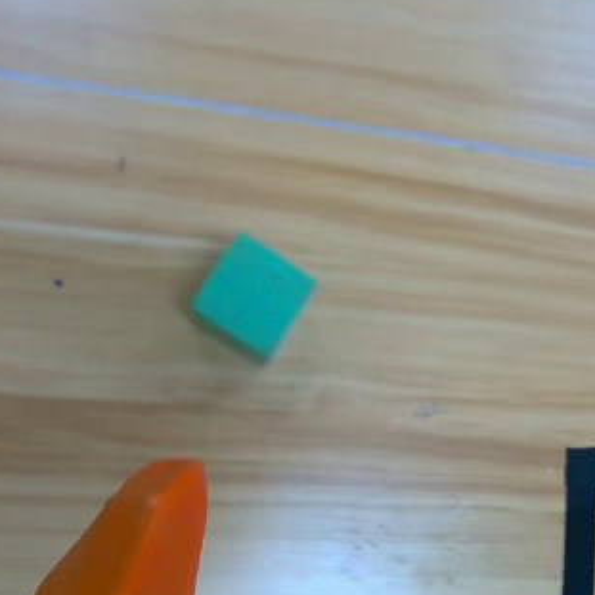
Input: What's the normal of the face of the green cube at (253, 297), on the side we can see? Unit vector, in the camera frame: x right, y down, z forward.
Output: (0.11, -0.20, -0.97)
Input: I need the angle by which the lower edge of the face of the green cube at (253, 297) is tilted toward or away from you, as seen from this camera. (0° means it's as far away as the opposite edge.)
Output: 12 deg toward me
